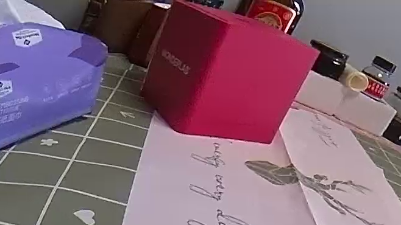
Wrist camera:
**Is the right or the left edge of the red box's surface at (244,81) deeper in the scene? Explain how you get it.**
Normal (right, down, forward): (0.40, 0.39, -0.83)
Result: Right.

